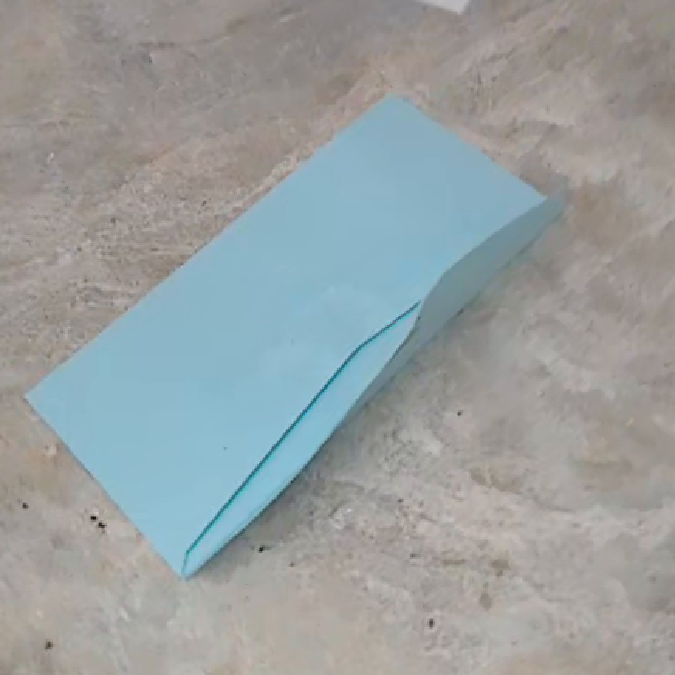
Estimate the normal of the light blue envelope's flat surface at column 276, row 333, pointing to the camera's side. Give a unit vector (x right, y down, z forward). x=-0.14, y=-0.55, z=-0.82
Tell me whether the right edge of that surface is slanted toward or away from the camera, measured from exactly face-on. toward
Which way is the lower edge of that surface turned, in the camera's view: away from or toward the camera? toward
